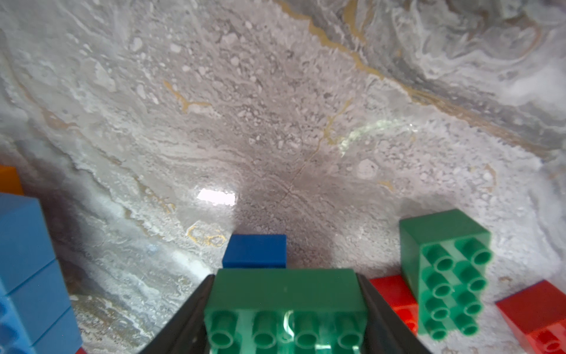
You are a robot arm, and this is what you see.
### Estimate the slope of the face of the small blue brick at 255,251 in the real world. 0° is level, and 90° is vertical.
86°

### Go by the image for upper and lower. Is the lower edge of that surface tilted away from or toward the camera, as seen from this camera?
Toward

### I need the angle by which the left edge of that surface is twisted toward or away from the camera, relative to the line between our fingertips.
Away by 1°

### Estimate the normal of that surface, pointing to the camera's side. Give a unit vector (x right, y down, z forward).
[-0.01, -0.89, -0.46]

